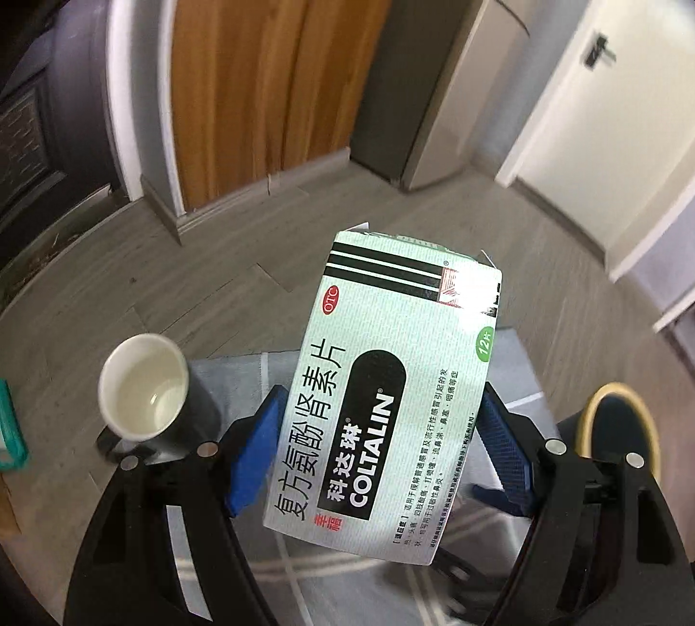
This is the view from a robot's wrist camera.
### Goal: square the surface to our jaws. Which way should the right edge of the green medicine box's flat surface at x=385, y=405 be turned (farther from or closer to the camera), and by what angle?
Turn it farther from the camera by 1 degree.

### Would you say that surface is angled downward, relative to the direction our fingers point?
Nope.

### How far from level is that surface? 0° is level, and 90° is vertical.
27 degrees.

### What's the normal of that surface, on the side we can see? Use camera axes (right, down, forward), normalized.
x=-0.12, y=-0.20, z=-0.97

